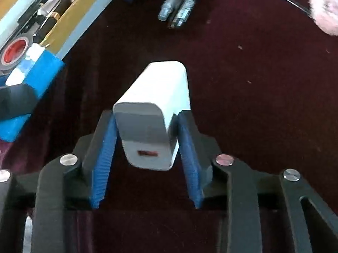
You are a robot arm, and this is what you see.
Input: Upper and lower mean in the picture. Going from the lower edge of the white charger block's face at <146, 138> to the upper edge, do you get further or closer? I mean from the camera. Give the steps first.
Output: Normal (right, down, forward): [-0.15, 0.65, -0.74]
Result: Closer.
